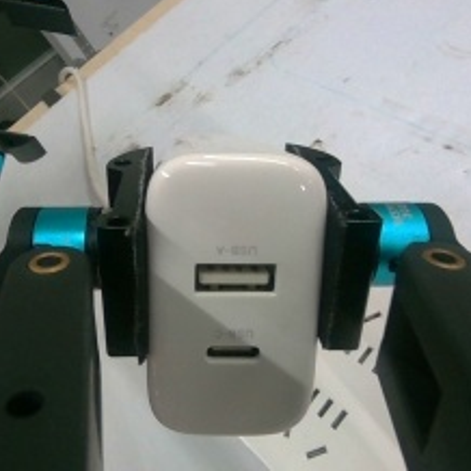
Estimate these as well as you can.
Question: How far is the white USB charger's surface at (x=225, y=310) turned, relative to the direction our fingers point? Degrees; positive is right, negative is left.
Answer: -2

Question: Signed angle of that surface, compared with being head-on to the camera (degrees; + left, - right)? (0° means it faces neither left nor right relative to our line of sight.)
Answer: -4

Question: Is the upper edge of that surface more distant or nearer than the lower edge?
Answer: Nearer.

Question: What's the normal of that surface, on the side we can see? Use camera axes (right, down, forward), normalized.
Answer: x=0.08, y=0.29, z=-0.95

